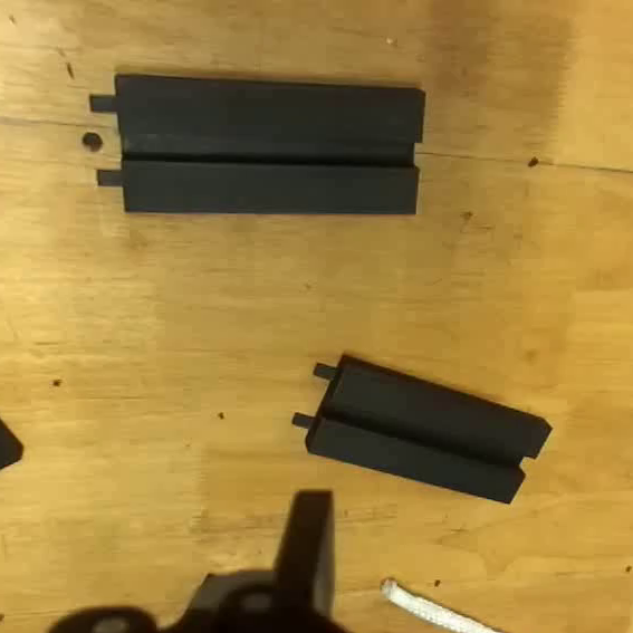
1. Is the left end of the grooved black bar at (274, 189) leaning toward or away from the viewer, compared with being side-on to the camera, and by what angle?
7° toward
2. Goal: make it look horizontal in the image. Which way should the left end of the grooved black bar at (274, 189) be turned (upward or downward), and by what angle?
Turn it 1° down
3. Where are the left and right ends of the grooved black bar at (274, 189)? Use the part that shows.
(123, 186) and (417, 192)
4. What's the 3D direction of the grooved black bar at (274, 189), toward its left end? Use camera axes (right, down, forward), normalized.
(-0.99, 0.02, -0.16)
